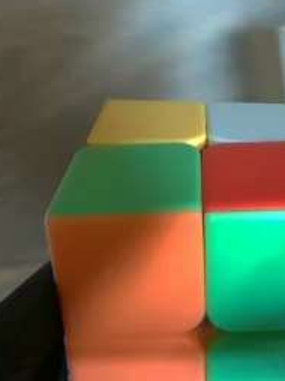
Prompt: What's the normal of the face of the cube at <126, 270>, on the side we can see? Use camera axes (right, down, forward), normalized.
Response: [-0.09, 0.49, -0.87]

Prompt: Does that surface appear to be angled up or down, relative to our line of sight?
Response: down

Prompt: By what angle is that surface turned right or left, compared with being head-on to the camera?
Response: left by 8 degrees

